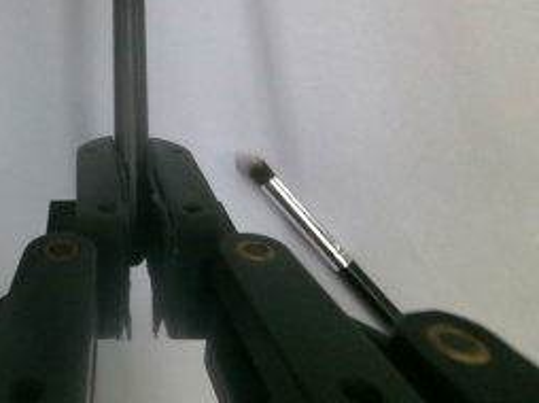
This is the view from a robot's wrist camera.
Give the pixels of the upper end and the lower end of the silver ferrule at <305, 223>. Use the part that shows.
<268, 181> and <346, 268>
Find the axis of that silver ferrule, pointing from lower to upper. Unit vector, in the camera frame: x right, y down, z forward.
[-0.63, -0.76, -0.16]
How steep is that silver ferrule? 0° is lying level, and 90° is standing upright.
1 degree.
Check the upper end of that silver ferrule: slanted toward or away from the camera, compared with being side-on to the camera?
Toward the camera.
